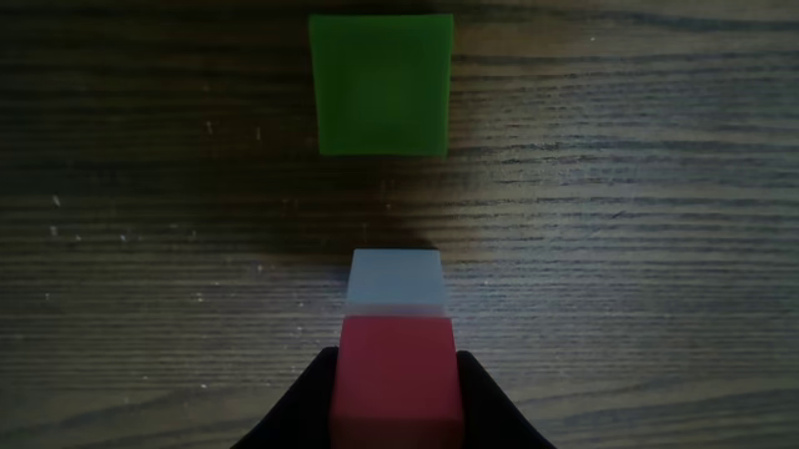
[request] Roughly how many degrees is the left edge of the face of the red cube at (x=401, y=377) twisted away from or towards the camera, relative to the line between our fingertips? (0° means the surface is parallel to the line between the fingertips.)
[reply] towards by 4 deg
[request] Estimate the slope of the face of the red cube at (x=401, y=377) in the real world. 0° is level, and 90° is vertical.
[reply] 82 deg
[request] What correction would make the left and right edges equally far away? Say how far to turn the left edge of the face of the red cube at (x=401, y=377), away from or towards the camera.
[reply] turn it away from the camera by 4 deg
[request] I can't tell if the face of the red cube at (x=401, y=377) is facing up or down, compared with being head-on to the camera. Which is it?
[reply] up
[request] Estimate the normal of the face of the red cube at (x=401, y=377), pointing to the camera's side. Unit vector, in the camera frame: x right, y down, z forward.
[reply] [0.06, -0.82, -0.56]
